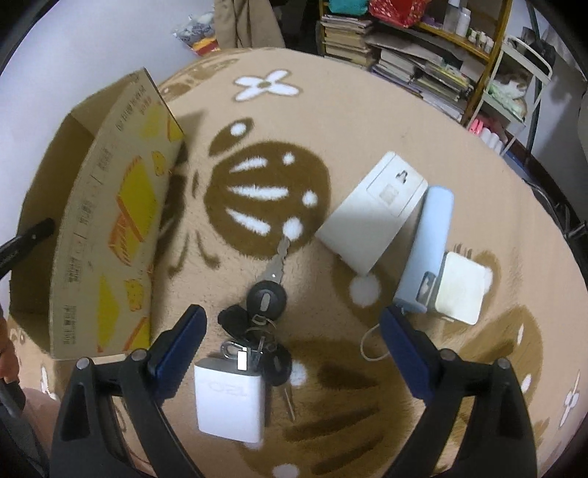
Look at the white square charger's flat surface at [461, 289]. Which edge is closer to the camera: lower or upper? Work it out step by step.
Normal (right, down, forward): [-0.15, -0.35, -0.93]
Result: The lower edge
